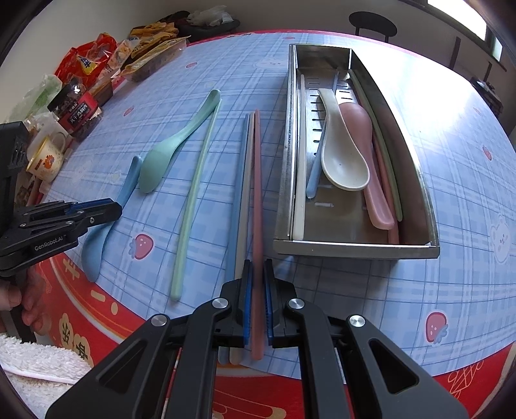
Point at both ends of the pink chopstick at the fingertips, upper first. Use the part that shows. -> x=257, y=109 and x=258, y=359
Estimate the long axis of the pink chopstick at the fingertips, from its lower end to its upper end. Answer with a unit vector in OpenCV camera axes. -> [0.00, -0.90, 0.43]
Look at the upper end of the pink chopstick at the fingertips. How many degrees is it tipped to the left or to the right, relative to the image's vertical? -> 0°
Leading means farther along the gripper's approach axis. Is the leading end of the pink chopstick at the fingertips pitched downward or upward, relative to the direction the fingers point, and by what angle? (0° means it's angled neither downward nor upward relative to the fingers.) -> up by 51°
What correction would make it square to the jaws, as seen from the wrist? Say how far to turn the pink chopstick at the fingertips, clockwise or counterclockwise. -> 0°
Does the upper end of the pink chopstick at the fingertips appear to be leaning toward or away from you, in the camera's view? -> away
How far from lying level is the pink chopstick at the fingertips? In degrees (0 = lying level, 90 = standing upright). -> 0°
